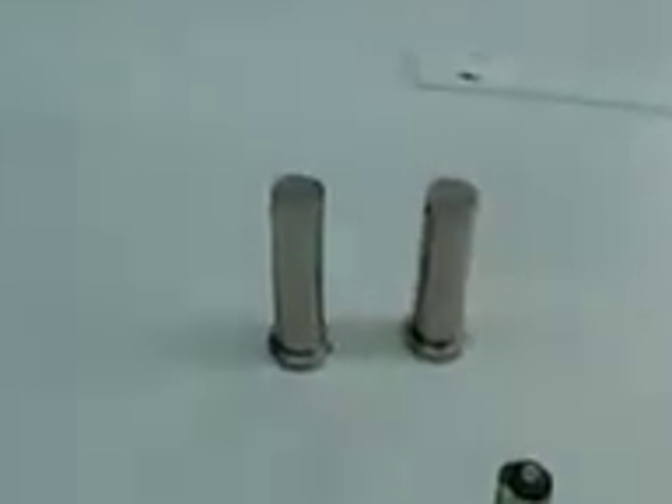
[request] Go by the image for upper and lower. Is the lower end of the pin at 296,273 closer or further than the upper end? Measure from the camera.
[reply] Further.
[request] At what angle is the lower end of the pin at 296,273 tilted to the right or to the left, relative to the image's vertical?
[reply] To the right by 1°.
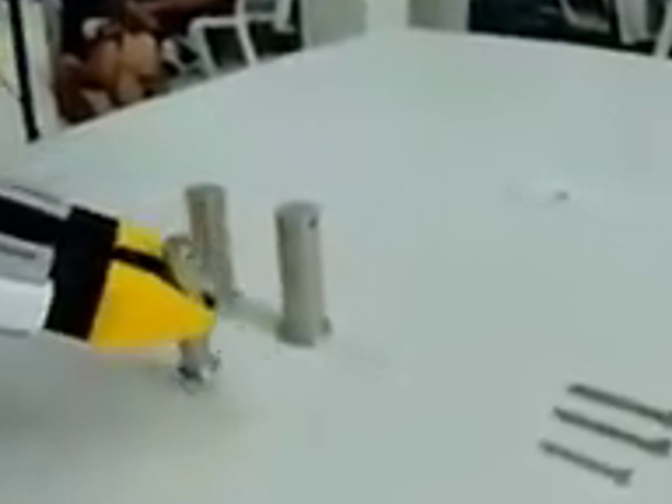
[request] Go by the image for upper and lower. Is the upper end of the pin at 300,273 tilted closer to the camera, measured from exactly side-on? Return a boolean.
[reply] True
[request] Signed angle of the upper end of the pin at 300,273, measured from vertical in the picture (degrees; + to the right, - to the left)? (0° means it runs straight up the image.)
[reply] -2
